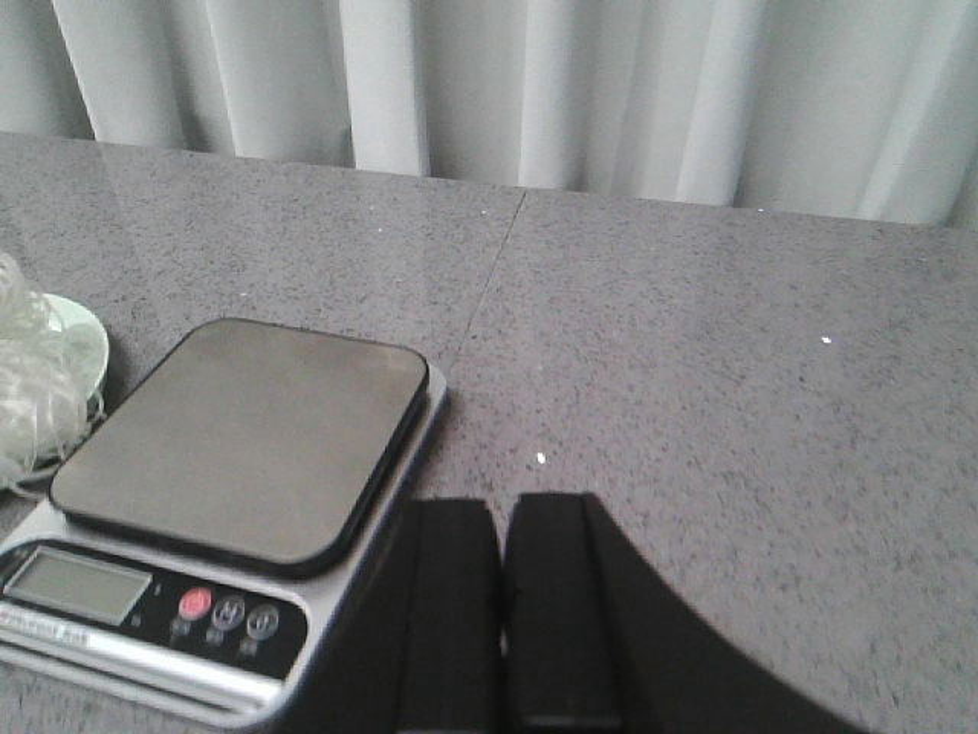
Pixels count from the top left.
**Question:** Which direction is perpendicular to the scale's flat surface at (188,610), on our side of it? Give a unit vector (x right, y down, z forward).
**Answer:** (-0.01, -0.70, -0.71)

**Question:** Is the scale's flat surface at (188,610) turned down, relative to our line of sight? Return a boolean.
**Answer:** False

